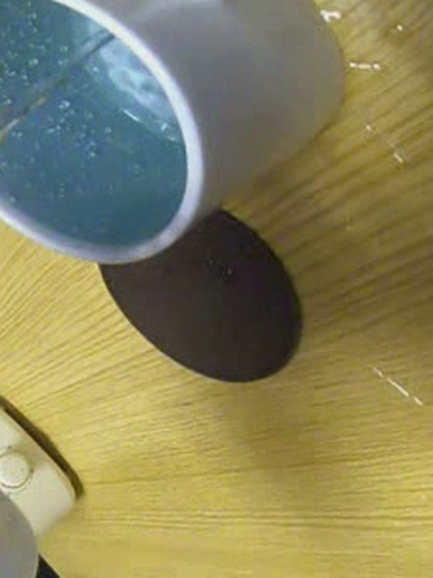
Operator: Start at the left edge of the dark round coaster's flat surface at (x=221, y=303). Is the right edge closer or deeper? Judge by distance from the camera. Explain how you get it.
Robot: Normal (right, down, forward): [-0.46, 0.48, -0.74]
Result: closer
